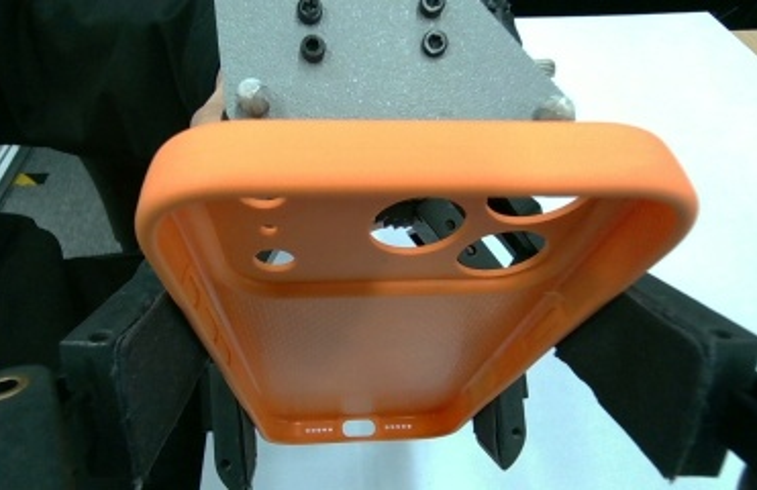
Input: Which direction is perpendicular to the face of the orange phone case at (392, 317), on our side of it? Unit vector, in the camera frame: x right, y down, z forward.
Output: (0.08, 0.80, -0.59)
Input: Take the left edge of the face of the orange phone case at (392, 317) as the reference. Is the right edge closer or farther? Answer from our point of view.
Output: farther
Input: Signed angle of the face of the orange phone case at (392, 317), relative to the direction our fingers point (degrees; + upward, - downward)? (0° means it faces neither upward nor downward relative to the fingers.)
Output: -35
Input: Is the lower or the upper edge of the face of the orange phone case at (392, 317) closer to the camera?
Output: upper
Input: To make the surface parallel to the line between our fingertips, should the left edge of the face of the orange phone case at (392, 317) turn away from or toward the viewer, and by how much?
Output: turn it away from the viewer by 2°
